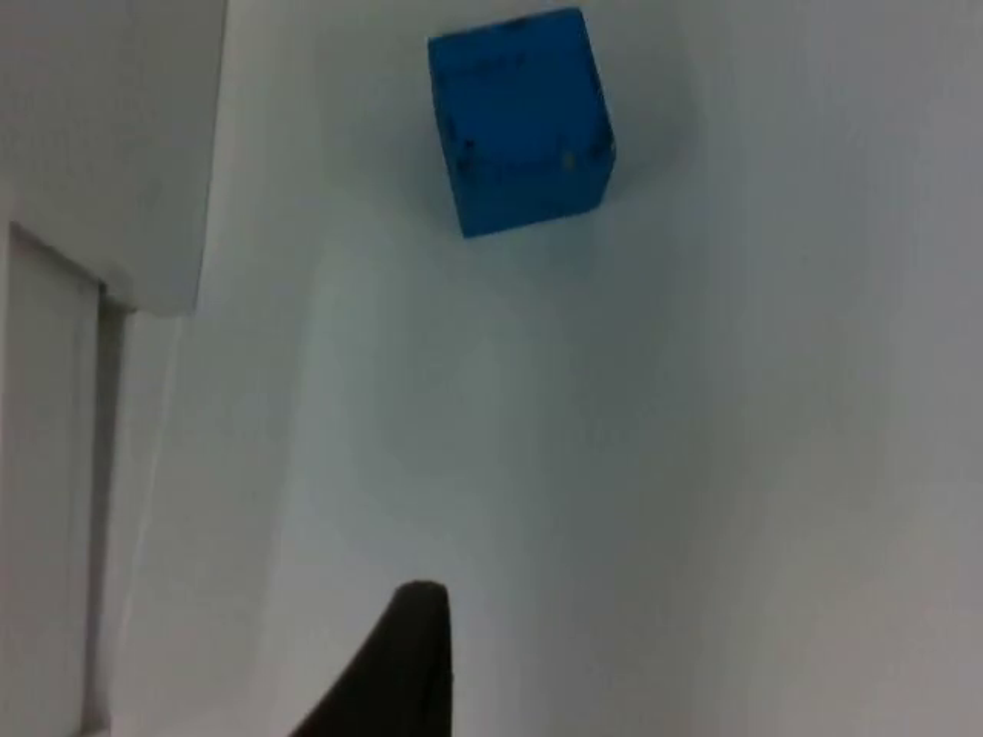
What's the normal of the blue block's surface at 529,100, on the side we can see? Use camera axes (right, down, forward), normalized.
[0.00, -0.15, -0.99]
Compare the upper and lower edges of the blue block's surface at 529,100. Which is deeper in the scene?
upper
